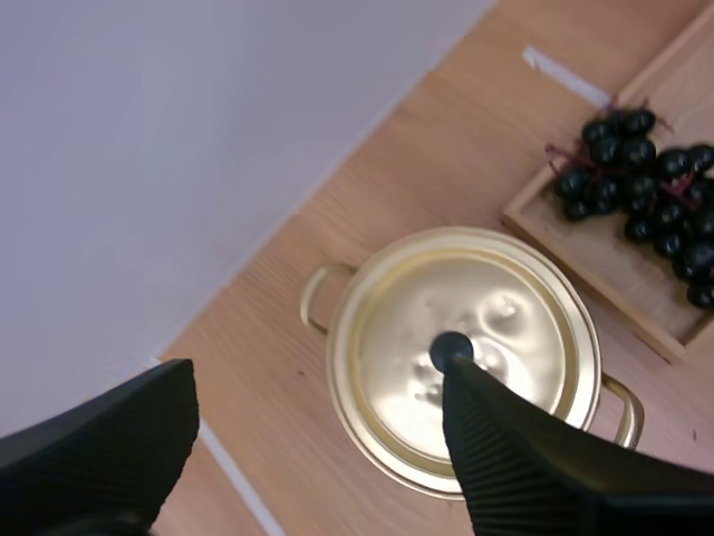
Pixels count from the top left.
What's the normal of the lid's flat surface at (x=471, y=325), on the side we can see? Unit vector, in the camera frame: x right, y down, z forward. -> [-0.30, -0.19, -0.93]
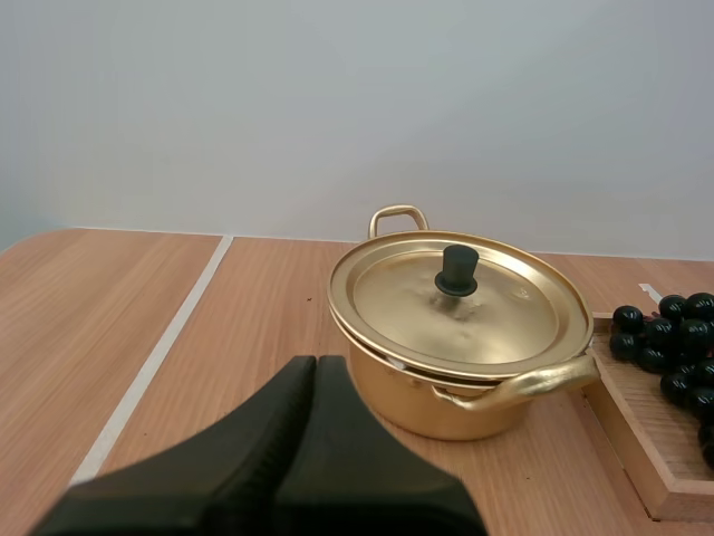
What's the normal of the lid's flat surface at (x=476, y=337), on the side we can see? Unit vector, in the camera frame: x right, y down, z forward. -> [0.04, -0.87, -0.49]
